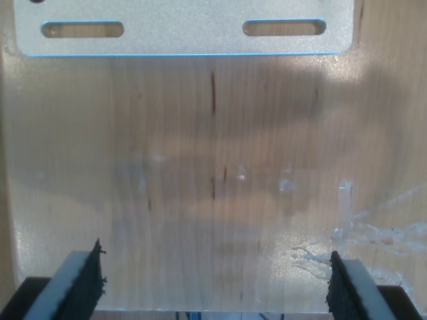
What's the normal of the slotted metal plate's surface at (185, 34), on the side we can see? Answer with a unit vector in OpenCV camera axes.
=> [-0.01, 0.24, -0.97]
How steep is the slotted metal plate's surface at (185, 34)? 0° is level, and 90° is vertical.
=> 1°
